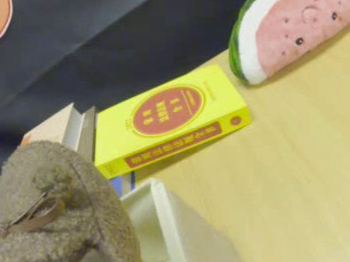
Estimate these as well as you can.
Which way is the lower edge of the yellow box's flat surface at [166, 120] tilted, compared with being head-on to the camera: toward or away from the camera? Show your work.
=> Normal (right, down, forward): x=-0.34, y=-0.68, z=-0.65
Result: Toward the camera
